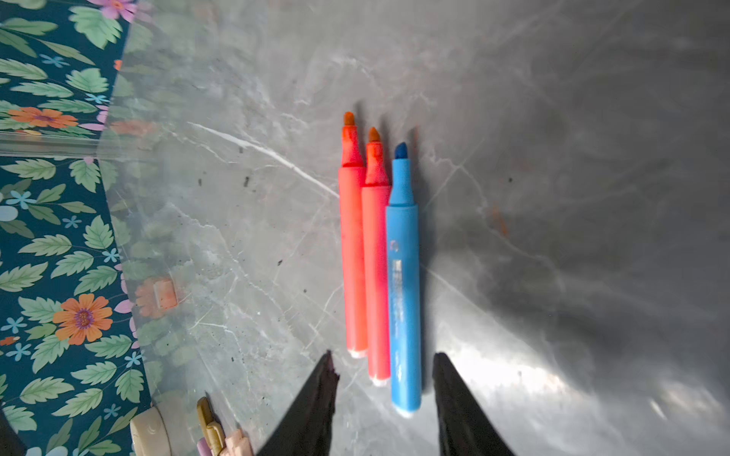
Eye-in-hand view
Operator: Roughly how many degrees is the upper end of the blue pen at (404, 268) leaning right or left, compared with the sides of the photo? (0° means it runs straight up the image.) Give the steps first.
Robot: Ends: upper (401, 143); lower (407, 416)
Result: 1 deg left
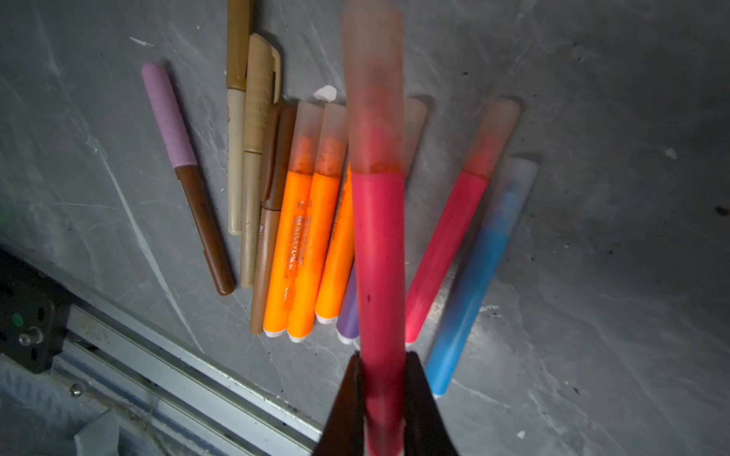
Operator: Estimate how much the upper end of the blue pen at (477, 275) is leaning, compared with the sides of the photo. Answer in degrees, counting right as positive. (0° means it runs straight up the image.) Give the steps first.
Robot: Ends: upper (526, 159); lower (428, 393)
Result: 23
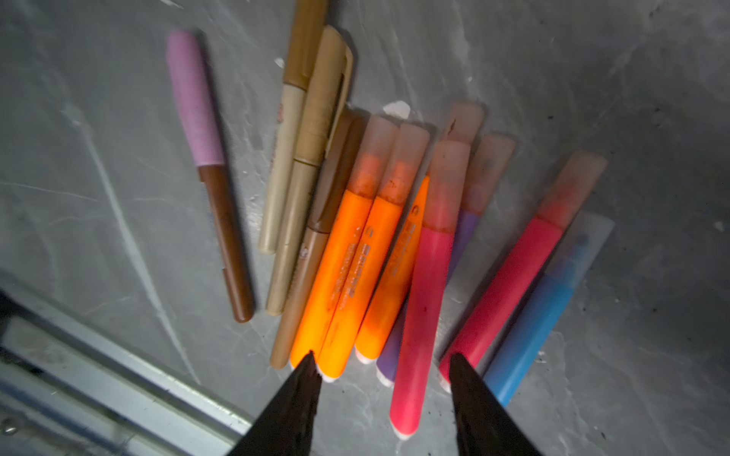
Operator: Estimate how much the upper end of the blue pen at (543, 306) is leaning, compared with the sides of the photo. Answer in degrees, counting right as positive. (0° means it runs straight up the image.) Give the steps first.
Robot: Ends: upper (597, 214); lower (491, 395)
Result: 30
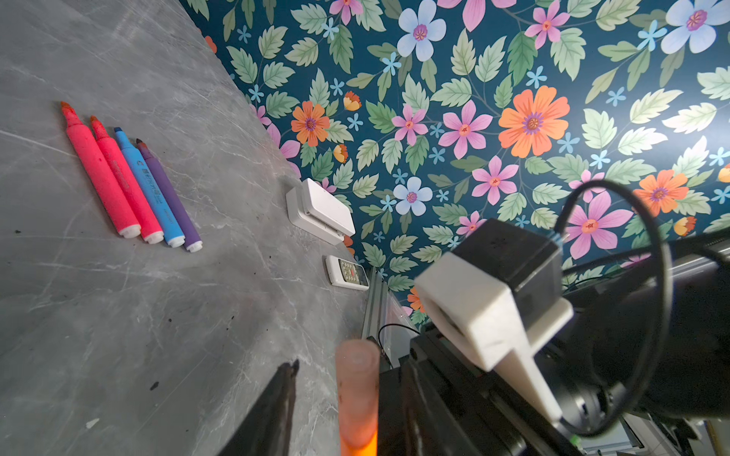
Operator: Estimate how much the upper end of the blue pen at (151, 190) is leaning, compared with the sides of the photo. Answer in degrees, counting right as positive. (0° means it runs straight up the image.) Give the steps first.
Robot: Ends: upper (116, 127); lower (181, 245)
Result: -29
